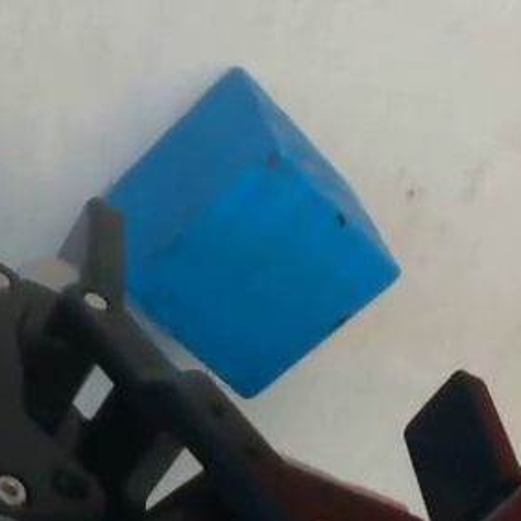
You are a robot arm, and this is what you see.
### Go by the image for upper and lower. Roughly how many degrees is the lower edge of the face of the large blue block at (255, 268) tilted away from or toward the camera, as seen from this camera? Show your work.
Normal (right, down, forward): x=0.14, y=0.47, z=-0.87
Result: 29 degrees away

